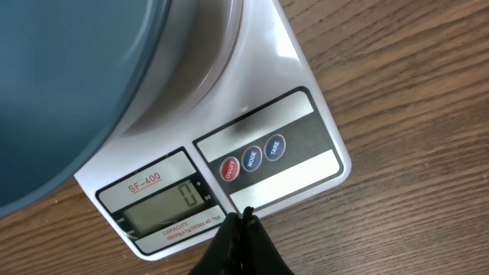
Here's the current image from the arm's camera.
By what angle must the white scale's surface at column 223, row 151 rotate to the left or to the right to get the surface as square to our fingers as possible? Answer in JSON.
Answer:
{"turn": "right", "degrees": 3}
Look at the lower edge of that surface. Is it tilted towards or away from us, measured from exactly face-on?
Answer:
Away.
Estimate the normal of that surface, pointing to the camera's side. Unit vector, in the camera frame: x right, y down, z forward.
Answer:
x=-0.06, y=0.30, z=-0.95
